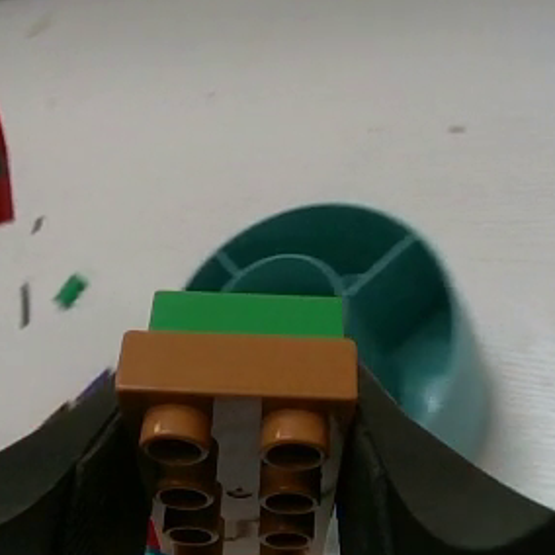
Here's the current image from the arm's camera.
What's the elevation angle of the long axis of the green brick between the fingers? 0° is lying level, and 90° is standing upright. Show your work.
Ends: left (150,310); right (343,318)
Axis, right to left (right, down, forward): [-1.00, -0.04, 0.00]
Up: [-0.39, -0.48, -0.78]
Result: 24 deg
